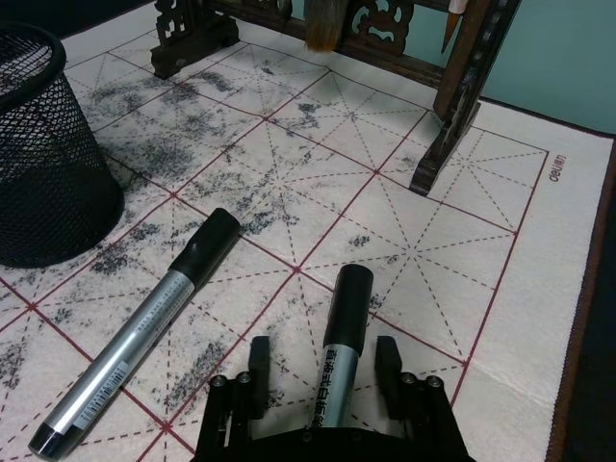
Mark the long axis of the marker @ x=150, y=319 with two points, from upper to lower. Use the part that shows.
x=232, y=216 and x=40, y=456
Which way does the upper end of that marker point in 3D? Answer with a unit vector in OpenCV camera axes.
x=0.43, y=-0.70, z=0.58
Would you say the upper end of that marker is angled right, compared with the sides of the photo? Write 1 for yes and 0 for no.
1
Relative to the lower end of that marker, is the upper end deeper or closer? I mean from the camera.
deeper
